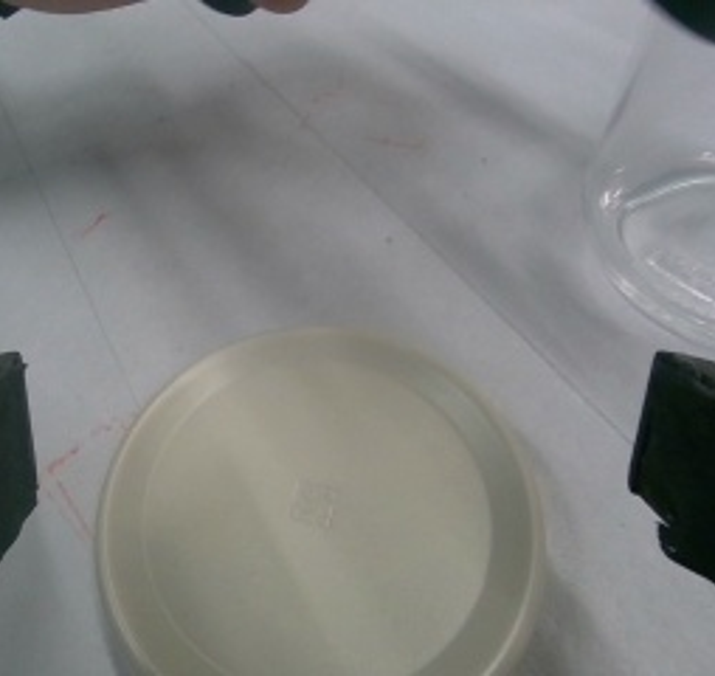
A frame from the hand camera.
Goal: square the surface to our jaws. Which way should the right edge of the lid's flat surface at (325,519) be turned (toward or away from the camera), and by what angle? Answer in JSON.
{"turn": "away", "degrees": 5}

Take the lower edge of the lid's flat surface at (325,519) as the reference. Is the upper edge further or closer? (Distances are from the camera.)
further

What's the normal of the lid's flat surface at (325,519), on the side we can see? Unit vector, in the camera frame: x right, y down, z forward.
(0.02, -0.57, -0.82)

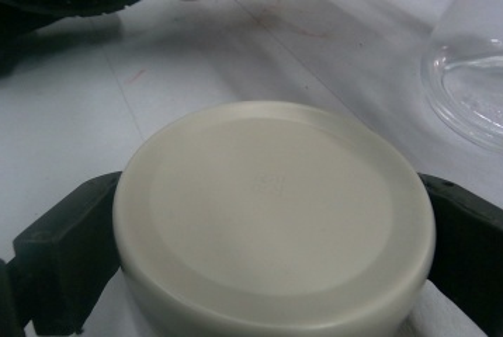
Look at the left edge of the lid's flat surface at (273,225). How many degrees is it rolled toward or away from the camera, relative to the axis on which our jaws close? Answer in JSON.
{"direction": "away", "degrees": 1}

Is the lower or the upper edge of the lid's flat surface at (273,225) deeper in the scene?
upper

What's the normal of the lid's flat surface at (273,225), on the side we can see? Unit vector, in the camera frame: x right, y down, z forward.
(0.03, -0.67, -0.74)

